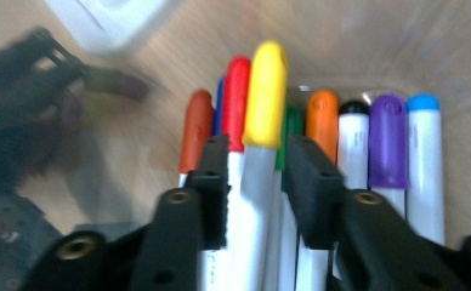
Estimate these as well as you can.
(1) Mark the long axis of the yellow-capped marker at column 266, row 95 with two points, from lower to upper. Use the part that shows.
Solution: column 260, row 146 and column 272, row 40
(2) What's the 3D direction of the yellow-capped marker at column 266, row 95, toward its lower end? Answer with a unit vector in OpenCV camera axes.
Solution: [-0.12, 0.99, -0.07]
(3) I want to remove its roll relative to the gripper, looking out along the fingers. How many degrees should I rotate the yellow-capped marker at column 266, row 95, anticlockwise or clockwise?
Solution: turn it 7° anticlockwise
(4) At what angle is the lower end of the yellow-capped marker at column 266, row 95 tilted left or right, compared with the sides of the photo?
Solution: 6° left
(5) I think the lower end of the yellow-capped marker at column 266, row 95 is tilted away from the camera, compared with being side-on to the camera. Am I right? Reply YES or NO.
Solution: NO
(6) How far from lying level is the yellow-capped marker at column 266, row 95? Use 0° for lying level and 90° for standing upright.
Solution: 0°
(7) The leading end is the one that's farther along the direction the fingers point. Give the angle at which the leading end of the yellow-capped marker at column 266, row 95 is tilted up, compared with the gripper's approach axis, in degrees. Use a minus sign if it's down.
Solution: 68
